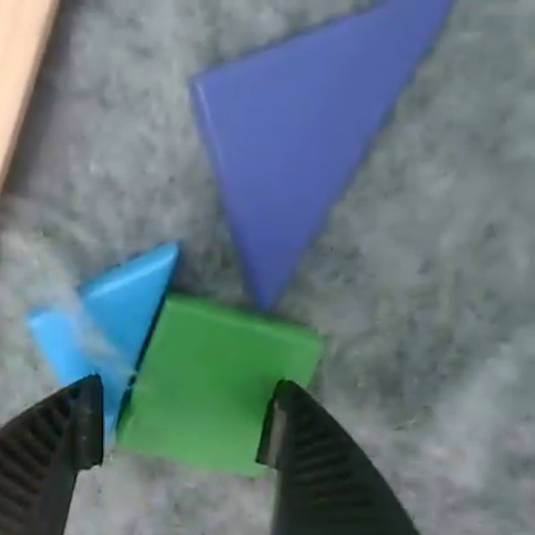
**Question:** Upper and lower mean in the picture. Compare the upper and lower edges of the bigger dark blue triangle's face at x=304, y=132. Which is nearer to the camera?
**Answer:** the upper edge

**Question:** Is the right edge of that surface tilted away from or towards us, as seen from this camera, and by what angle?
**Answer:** 18° away from us

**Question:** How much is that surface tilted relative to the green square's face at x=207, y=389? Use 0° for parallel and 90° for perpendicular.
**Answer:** 3°

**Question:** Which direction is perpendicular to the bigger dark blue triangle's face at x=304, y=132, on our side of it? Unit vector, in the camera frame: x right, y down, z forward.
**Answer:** [0.25, 0.35, -0.90]

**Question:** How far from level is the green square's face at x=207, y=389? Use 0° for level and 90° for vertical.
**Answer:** 2°

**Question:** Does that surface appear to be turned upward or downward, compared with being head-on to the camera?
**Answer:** downward

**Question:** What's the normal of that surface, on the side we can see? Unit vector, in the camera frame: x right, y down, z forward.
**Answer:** [0.20, 0.37, -0.91]

